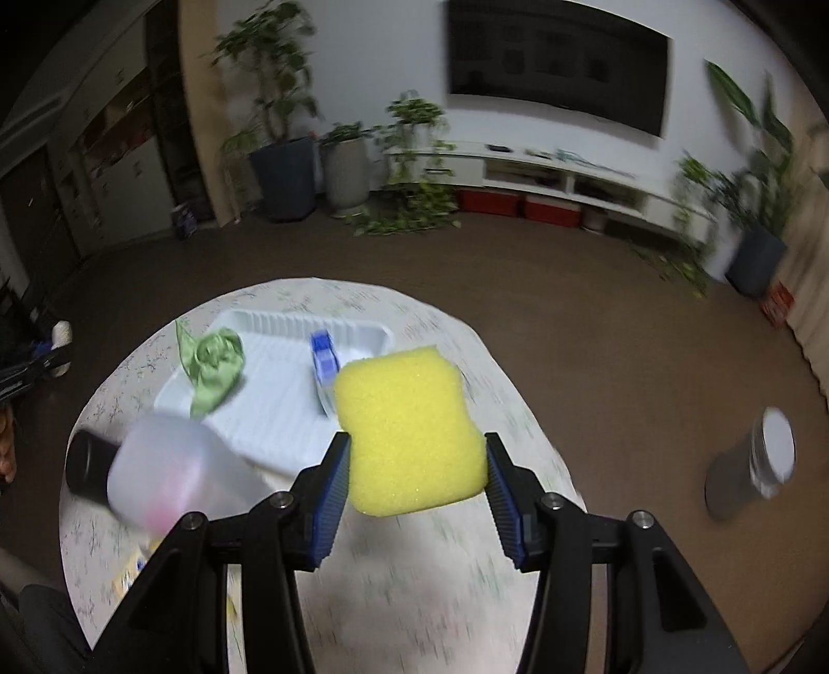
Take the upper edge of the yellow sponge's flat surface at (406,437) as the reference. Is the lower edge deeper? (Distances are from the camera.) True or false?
false
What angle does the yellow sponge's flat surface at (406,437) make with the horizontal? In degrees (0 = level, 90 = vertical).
11°
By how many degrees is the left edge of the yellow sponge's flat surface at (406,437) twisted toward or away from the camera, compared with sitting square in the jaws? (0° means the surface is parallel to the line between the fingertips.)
away by 5°
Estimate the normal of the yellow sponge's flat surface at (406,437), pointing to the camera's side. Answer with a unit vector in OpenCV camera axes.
[-0.09, -0.59, -0.80]
